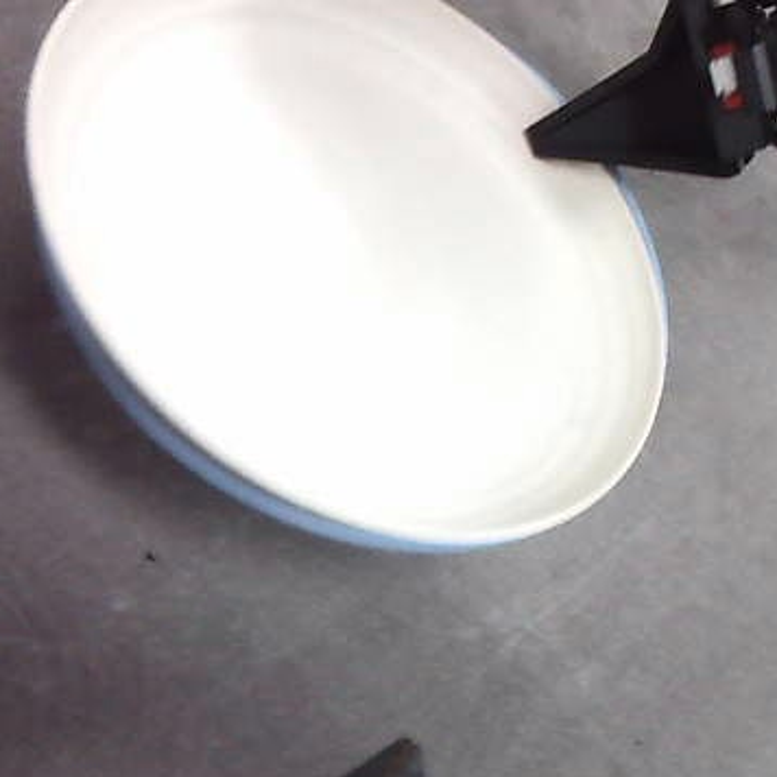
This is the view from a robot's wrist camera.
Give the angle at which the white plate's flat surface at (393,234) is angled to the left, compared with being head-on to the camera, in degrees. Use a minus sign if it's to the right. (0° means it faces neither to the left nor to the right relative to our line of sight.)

-21

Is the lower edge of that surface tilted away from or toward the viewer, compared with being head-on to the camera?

Toward the viewer

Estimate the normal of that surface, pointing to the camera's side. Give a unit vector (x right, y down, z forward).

[0.34, -0.09, -0.94]

